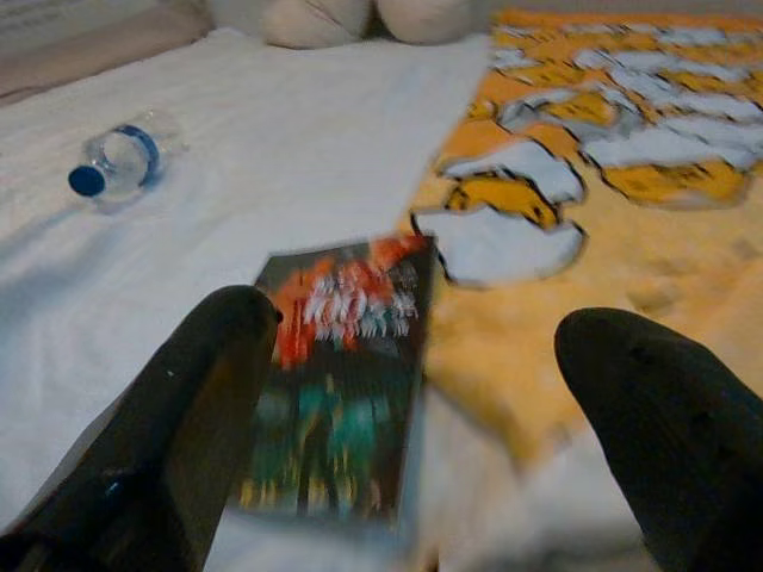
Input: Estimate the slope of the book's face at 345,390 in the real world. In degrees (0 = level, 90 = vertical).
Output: 10 deg
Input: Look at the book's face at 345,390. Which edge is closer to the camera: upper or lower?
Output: the lower edge
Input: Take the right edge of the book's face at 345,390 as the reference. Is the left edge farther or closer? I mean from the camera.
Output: farther
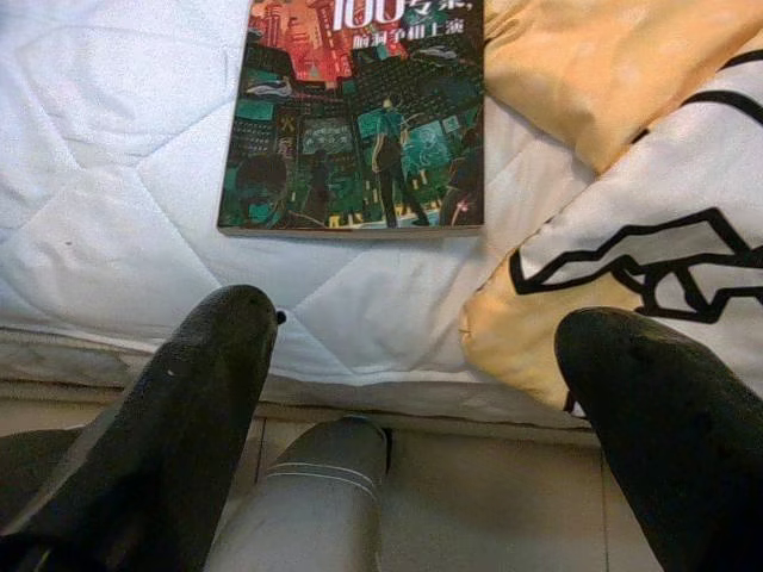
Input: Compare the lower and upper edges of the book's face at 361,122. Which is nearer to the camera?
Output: the lower edge
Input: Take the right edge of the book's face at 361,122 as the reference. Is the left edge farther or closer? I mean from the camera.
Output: farther
